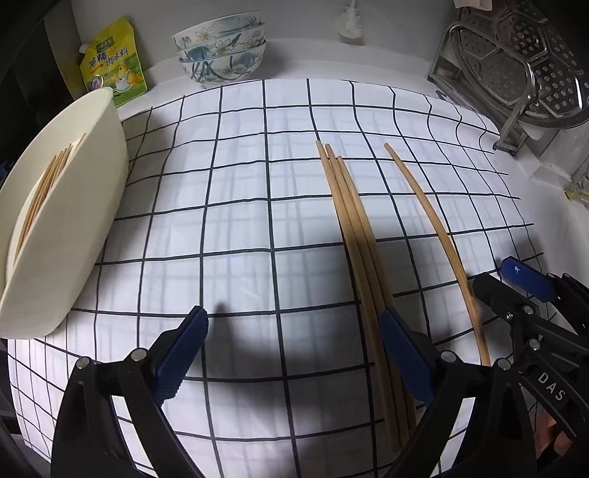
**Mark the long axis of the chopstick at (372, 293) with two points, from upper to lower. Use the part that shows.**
(323, 138) and (397, 449)

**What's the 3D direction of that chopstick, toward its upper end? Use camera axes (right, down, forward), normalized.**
[-0.15, -0.89, 0.43]

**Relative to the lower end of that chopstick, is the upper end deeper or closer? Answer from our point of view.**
Deeper.

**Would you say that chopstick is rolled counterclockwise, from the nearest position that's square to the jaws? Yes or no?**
Yes.

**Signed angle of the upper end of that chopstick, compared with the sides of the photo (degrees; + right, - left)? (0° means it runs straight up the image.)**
-13

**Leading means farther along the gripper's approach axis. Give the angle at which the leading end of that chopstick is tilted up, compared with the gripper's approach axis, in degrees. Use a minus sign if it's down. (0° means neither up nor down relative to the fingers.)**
51

